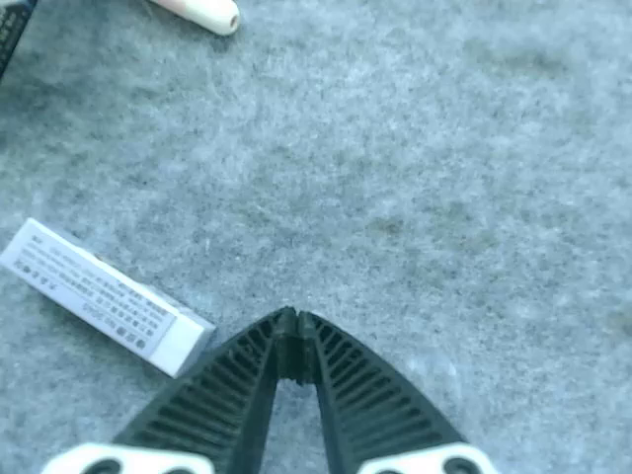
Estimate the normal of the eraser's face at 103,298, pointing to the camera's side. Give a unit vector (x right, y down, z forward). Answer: x=-0.01, y=-0.17, z=-0.99
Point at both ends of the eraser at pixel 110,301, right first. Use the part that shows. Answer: 199,356 and 10,237
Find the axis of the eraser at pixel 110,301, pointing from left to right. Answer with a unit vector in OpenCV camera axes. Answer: x=0.86, y=0.51, z=-0.10
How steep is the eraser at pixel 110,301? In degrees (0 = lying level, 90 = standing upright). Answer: 0 degrees
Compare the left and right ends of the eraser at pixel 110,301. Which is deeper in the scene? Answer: left
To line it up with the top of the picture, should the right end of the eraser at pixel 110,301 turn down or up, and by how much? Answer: turn it up by 32 degrees
